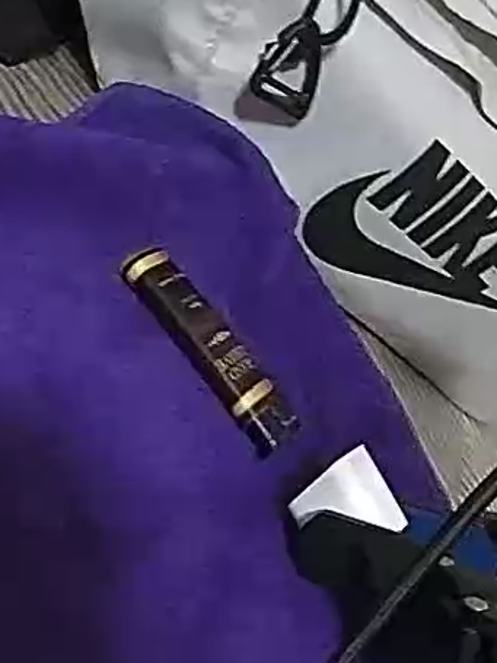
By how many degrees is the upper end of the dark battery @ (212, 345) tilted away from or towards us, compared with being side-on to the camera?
7 degrees away from us.
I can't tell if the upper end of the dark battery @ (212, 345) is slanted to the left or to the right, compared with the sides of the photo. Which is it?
To the left.
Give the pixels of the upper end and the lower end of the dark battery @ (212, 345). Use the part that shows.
(135, 252) and (284, 443)
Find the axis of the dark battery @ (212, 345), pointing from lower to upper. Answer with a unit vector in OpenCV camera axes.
(-0.66, -0.74, 0.11)
